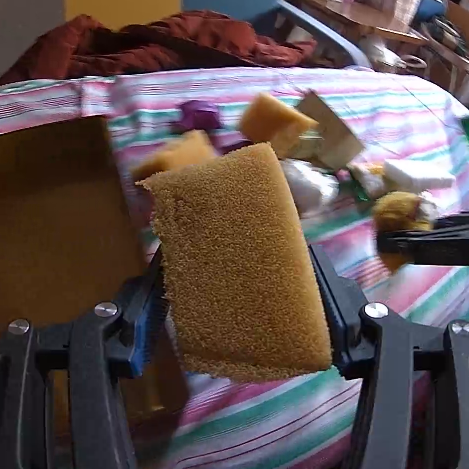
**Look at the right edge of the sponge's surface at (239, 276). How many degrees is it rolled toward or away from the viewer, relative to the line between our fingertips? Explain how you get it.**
Normal (right, down, forward): (-0.19, -0.26, -0.95)
Line between the fingertips: (1.00, 0.01, 0.00)
Result: 11° toward

